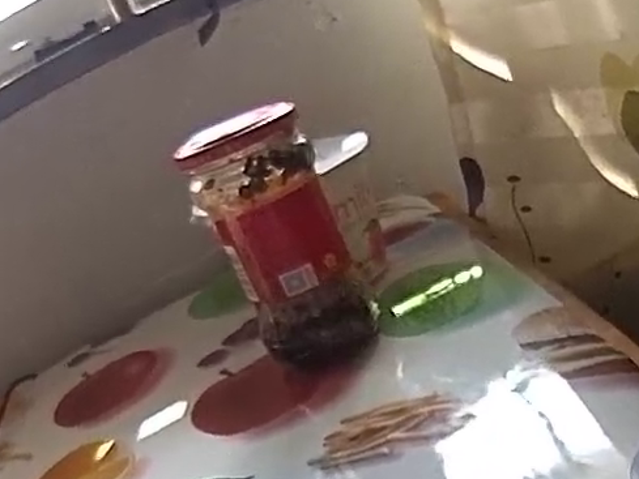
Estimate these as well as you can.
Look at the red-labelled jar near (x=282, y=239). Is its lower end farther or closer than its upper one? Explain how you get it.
Ends: lower (x=336, y=362); upper (x=229, y=117)
Axis, upper to lower (right, down, forward): (0.37, 0.89, 0.26)
Result: farther
